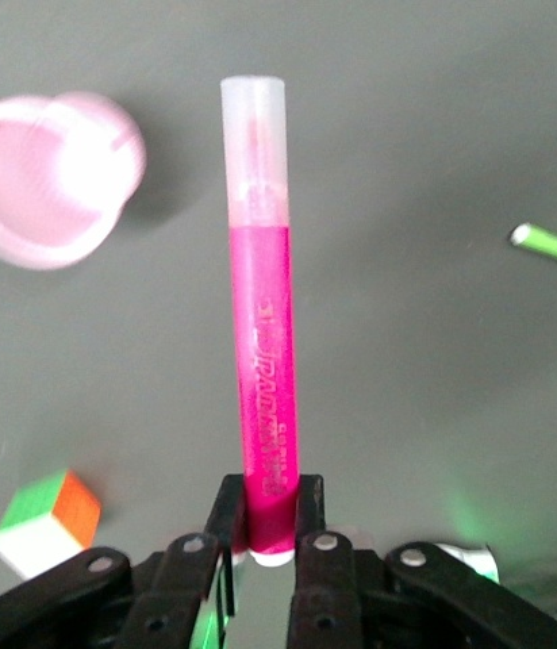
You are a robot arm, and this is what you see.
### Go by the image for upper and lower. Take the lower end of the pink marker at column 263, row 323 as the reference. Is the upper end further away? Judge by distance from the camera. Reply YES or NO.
NO

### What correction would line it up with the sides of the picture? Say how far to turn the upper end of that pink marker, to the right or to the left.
Turn it to the right by 3°.

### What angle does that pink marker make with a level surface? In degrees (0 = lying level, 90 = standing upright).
17°.

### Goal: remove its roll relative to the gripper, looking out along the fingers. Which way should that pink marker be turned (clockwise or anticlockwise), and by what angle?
Turn it clockwise by 1°.

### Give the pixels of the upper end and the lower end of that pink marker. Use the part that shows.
column 251, row 77 and column 275, row 565

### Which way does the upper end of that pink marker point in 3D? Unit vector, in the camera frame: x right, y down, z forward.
[-0.04, -0.98, -0.17]

